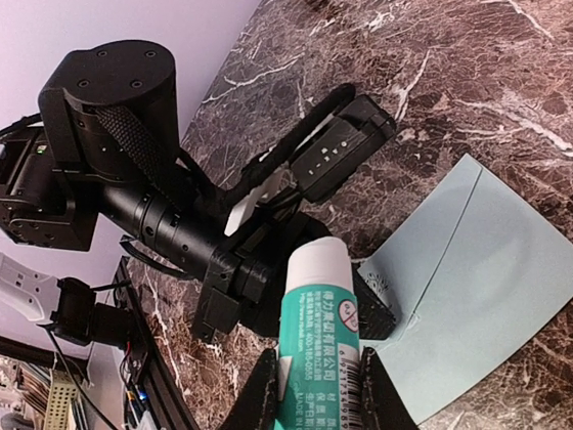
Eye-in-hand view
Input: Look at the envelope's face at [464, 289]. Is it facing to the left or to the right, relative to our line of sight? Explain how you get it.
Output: Normal (right, down, forward): x=-0.72, y=-0.34, z=-0.61
Result: Left
